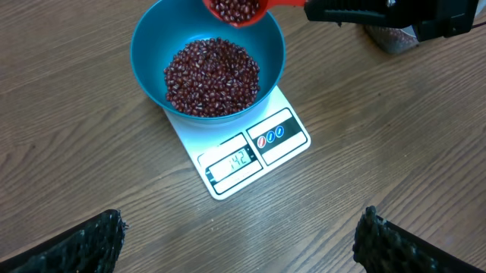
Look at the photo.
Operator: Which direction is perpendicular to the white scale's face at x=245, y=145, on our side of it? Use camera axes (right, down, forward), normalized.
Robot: [0.10, -0.20, -0.98]
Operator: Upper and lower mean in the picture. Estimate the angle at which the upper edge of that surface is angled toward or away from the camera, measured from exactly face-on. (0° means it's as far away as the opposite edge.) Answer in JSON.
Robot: {"direction": "away", "degrees": 9}
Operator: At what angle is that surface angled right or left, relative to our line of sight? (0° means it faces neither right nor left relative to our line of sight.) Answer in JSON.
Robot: {"direction": "right", "degrees": 6}
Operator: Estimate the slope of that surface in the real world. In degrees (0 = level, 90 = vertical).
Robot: 6°
